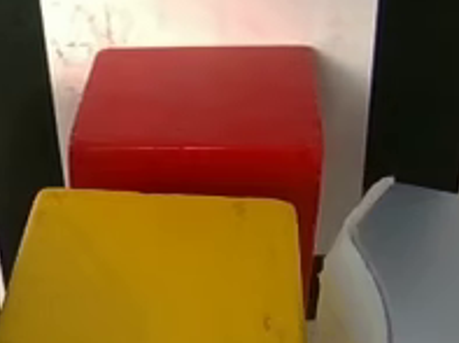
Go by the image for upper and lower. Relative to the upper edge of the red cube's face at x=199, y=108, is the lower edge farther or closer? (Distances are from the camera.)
Closer.
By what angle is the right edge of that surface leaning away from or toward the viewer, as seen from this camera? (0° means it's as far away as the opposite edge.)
1 degree away from the viewer.
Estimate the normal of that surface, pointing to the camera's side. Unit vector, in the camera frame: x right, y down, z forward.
x=0.03, y=-0.87, z=-0.50
